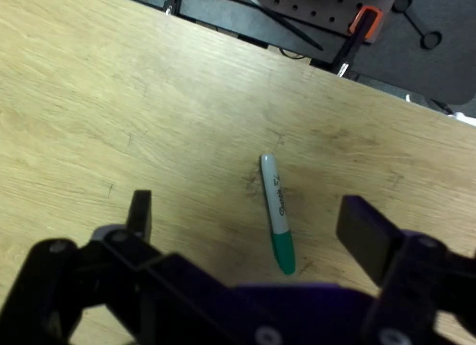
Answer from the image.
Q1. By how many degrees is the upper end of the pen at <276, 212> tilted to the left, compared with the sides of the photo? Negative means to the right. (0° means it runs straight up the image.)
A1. 10

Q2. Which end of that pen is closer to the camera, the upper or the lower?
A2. upper

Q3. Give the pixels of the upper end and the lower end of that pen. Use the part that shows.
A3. <266, 154> and <287, 274>

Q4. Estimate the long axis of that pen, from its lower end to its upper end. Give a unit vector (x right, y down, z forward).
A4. [-0.18, -0.96, -0.22]

